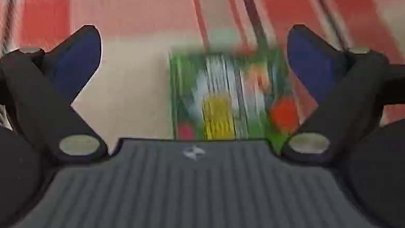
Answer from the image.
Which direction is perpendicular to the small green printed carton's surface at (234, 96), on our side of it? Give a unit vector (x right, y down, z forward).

x=0.06, y=-0.32, z=-0.94

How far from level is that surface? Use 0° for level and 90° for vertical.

2°

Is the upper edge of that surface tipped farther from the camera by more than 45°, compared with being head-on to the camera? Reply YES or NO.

NO

